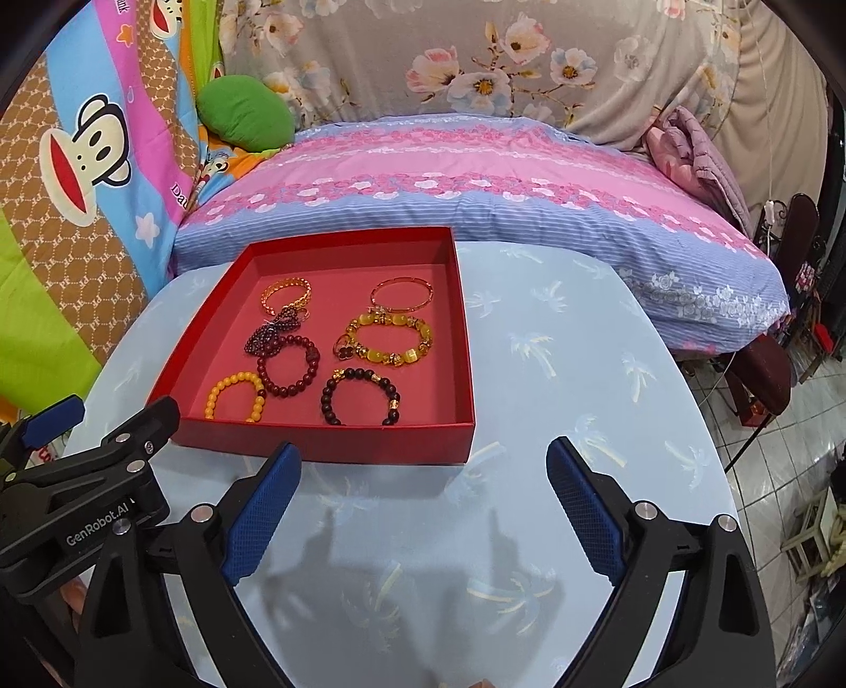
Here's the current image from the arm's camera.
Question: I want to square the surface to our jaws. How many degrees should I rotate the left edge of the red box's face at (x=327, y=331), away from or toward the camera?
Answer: turn it 2 deg toward the camera

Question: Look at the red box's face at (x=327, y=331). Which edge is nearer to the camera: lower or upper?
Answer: the lower edge

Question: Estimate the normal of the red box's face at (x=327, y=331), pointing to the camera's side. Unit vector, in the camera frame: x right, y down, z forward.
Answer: [-0.03, -0.70, -0.72]

